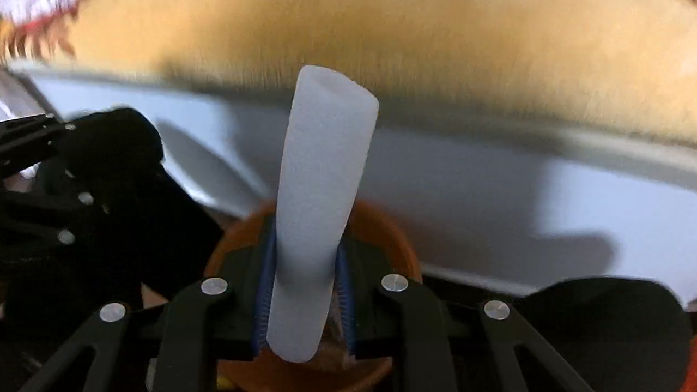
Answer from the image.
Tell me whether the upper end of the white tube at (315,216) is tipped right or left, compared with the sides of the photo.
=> Right
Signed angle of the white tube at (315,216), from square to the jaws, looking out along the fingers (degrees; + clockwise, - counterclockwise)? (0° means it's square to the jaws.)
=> 7
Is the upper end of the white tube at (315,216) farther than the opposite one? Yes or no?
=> No
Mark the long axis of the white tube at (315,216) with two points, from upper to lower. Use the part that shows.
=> (338,69) and (289,362)
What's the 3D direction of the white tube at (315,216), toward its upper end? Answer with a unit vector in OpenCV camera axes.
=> (0.17, -0.89, -0.42)
